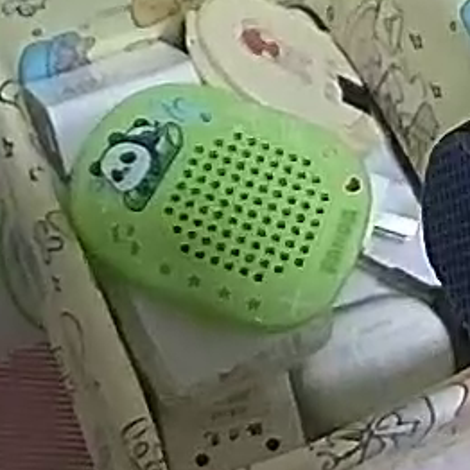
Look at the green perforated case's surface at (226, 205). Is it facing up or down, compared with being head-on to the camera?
Up

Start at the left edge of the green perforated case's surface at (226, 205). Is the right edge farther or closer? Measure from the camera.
Farther

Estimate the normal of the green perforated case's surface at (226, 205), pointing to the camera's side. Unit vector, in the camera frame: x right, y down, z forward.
(0.15, -0.39, -0.91)

